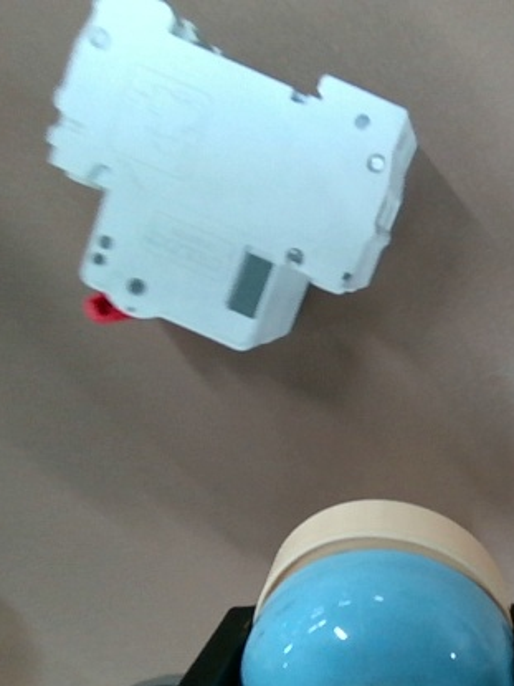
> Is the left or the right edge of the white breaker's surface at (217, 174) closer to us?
right
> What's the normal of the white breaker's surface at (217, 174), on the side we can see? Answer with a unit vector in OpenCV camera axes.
(-0.29, 0.12, -0.95)
